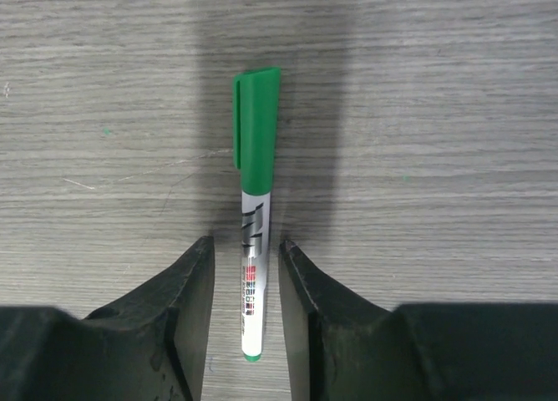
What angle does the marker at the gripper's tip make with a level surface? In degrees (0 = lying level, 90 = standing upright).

2°

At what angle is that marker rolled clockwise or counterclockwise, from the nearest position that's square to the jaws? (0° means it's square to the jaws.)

0°

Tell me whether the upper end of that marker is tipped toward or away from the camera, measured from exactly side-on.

Toward

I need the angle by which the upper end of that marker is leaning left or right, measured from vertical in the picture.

1° right

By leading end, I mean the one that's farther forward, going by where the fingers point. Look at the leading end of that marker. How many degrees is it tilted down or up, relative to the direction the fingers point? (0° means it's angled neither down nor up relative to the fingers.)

72° up

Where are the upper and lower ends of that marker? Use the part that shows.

(x=256, y=67) and (x=252, y=361)

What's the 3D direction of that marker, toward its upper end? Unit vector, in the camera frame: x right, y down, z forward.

(0.05, -0.85, -0.52)

